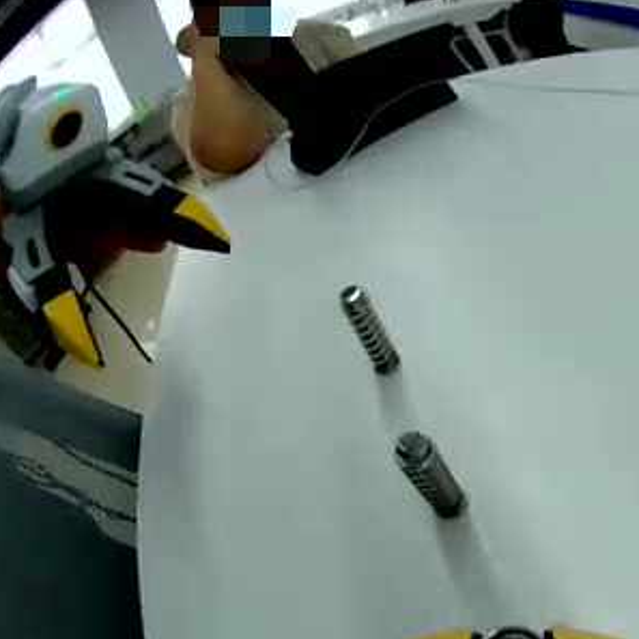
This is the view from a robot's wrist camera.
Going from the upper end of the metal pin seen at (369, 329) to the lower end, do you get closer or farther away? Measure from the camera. Farther away.
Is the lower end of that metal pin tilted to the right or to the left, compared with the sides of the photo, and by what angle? 27° to the right.
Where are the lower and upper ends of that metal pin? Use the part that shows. (391, 371) and (348, 286)
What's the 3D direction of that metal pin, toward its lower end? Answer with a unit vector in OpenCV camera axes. [0.43, 0.69, 0.58]
